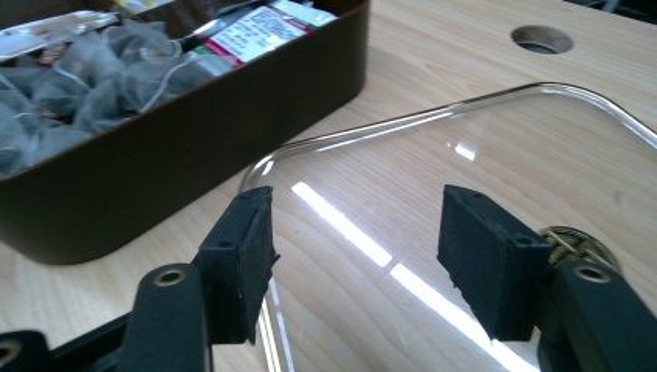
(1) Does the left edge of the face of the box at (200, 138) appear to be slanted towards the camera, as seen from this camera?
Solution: Yes
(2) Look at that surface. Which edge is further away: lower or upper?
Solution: Lower
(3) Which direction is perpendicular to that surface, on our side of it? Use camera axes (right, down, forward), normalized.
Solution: (0.69, 0.56, -0.47)
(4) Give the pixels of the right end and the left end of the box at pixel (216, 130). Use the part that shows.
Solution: (383, 37) and (7, 246)
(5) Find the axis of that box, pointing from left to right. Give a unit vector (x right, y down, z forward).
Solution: (0.73, -0.55, 0.41)
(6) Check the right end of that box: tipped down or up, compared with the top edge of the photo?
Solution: Up
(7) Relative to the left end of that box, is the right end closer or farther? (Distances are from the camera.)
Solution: Farther
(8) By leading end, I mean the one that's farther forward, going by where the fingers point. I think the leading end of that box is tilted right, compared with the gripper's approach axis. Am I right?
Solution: Yes
